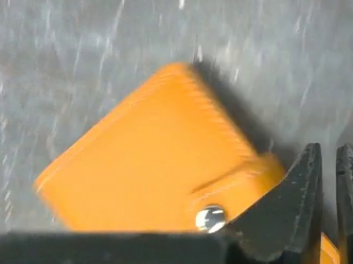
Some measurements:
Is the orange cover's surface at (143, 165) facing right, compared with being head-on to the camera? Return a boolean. False
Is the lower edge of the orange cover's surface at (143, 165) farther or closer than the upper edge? Farther
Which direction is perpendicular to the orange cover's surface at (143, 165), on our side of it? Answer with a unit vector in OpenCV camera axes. [-0.52, 0.11, -0.84]
